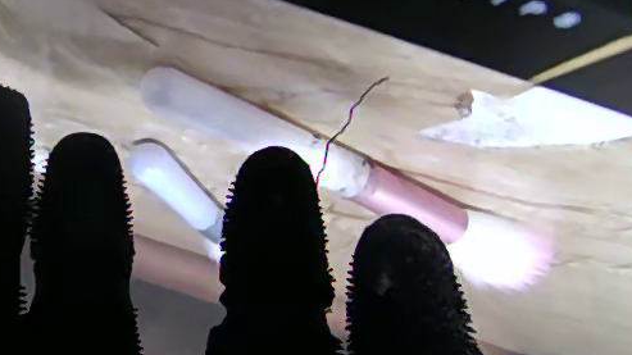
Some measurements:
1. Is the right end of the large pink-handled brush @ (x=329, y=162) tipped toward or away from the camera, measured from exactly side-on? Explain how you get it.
Ends: right (x=547, y=269); left (x=146, y=73)
Axis, left to right (right, down, forward): [0.70, 0.34, 0.63]
Result: away
